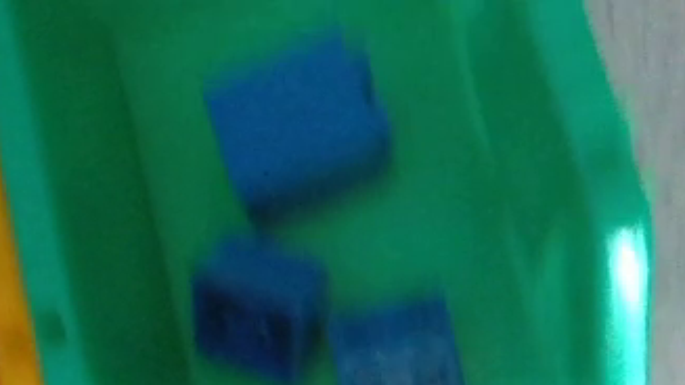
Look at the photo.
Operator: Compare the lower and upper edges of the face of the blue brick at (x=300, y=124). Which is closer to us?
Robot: The lower edge
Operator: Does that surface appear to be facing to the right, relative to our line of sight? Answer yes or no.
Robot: No
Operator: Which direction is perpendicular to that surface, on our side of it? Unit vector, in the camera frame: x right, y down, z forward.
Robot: (-0.13, -0.36, -0.92)
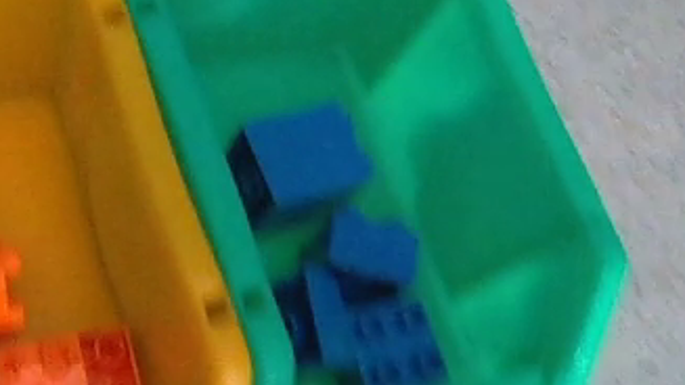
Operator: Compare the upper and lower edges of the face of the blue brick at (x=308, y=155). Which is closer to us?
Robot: The lower edge
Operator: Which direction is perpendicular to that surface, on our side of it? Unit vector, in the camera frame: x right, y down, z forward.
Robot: (0.39, -0.43, -0.82)
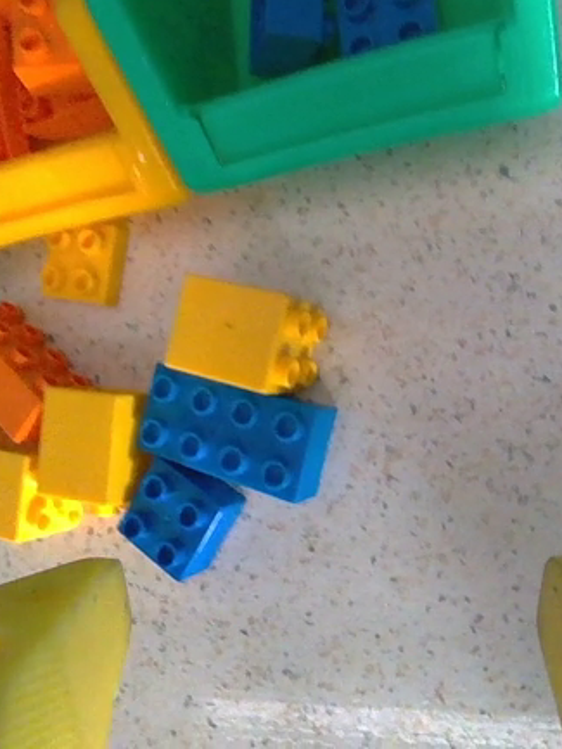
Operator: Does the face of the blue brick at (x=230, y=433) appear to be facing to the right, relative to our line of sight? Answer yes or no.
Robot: No
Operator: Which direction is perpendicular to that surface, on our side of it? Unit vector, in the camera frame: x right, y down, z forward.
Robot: (-0.39, 0.00, -0.92)
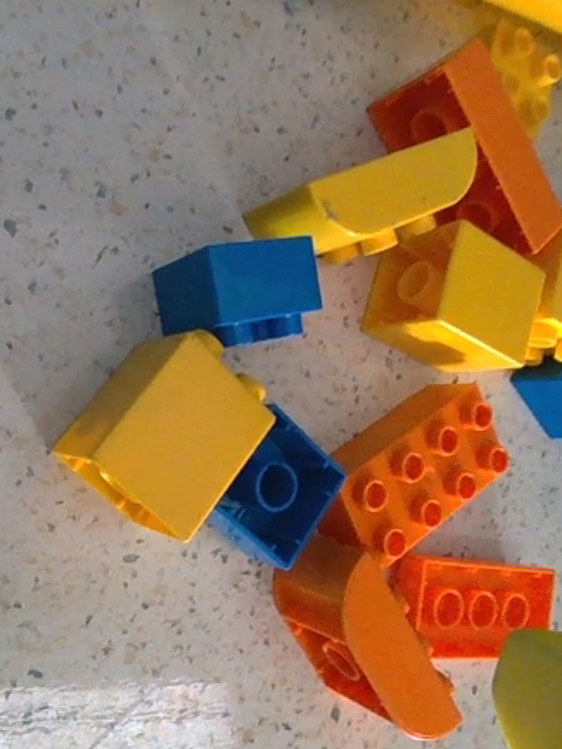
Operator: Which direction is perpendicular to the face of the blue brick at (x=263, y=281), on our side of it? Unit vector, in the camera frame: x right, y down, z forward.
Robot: (0.56, -0.06, -0.83)
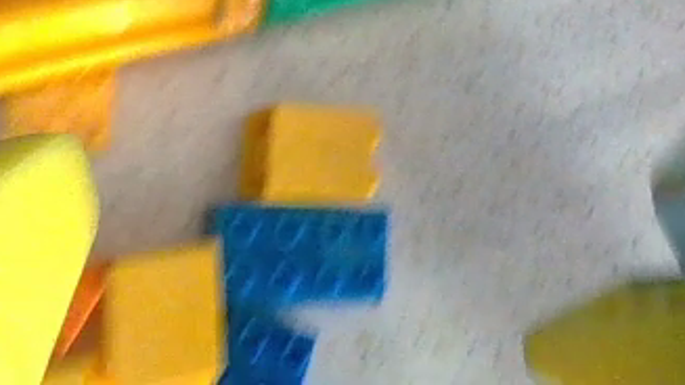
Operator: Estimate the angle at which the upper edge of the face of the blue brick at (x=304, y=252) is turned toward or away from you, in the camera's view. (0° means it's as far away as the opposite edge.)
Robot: 3° toward me
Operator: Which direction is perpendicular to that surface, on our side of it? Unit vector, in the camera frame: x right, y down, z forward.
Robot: (0.44, 0.00, -0.90)
